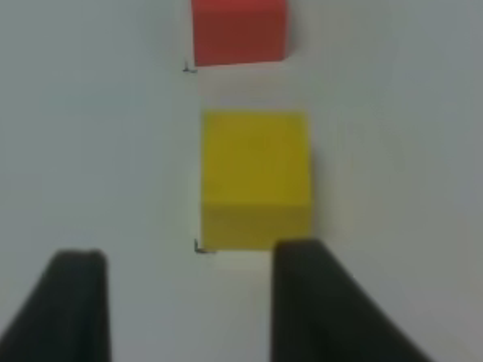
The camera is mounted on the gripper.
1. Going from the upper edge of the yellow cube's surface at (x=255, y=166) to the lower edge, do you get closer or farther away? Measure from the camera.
closer
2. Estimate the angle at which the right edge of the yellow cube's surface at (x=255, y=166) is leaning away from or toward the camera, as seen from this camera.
away from the camera by 2 degrees
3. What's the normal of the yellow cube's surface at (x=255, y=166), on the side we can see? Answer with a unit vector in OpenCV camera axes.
x=0.02, y=-0.37, z=-0.93
